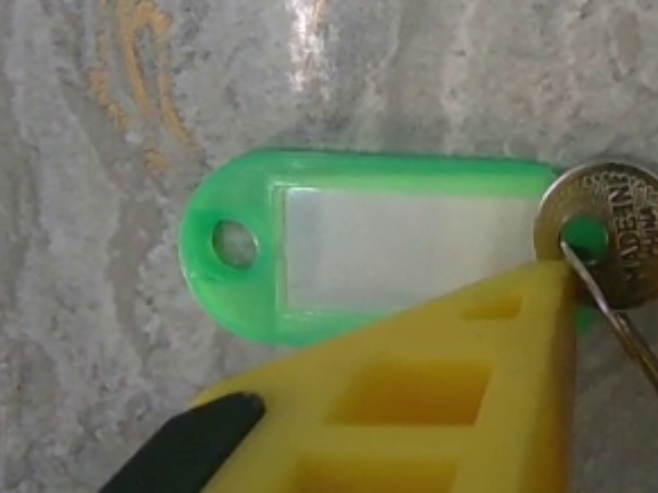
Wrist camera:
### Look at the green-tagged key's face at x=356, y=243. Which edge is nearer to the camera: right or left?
The right edge.

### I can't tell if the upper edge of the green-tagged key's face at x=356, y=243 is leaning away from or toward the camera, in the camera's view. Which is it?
Toward the camera.

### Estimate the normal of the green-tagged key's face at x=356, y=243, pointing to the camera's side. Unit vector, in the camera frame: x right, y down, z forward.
[-0.30, 0.43, -0.85]

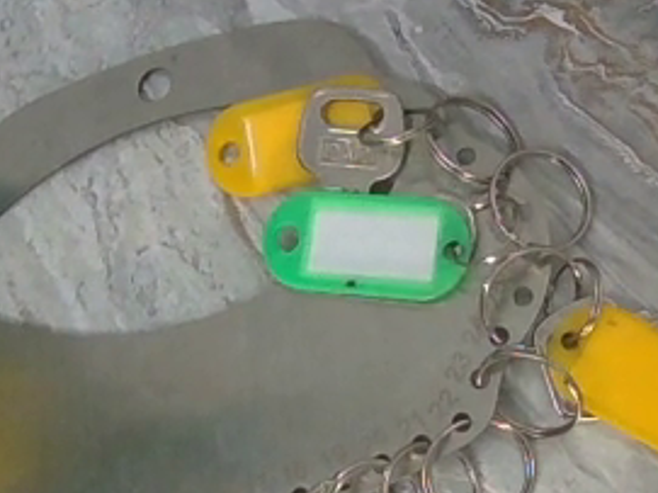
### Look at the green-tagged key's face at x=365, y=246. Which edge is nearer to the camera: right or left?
The right edge.

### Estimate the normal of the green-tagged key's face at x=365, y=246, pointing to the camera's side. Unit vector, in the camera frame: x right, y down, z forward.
[-0.43, -0.17, -0.89]

